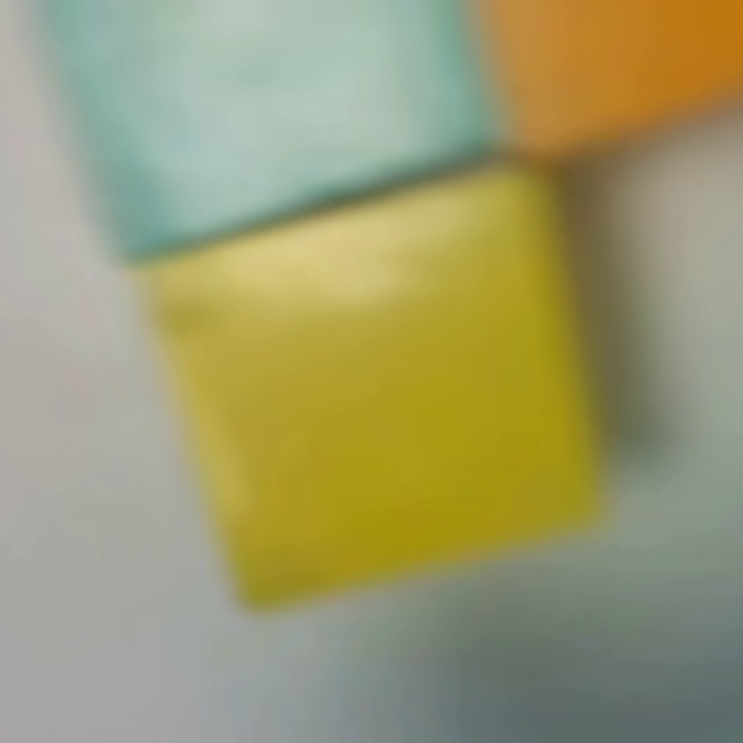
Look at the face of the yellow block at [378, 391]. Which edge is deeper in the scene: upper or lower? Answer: the lower edge
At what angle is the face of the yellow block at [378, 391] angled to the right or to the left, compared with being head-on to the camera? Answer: to the left by 9°
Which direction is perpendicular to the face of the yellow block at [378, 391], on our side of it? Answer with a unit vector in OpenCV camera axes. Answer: [-0.15, 0.17, -0.97]
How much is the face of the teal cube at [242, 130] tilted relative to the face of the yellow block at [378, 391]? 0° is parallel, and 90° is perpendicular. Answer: 2°
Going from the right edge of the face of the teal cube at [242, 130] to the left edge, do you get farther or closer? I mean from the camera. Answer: farther
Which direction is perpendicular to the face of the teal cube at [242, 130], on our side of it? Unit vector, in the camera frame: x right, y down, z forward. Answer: [-0.16, 0.13, -0.98]
